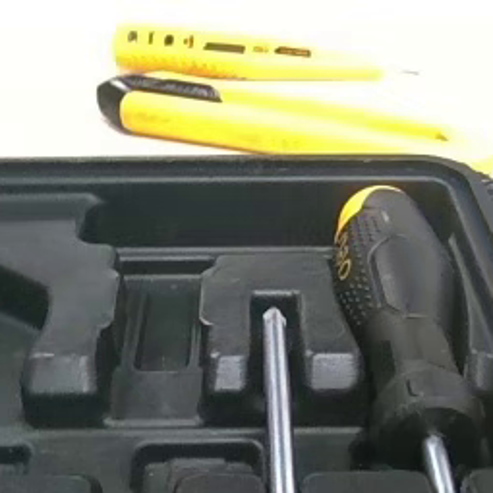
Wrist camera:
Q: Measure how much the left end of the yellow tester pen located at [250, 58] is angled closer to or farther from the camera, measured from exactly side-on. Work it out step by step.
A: Ends: left [114, 45]; right [382, 71]
Axis, right to left (right, down, forward): (-0.99, -0.09, 0.06)
Result: 4 deg farther
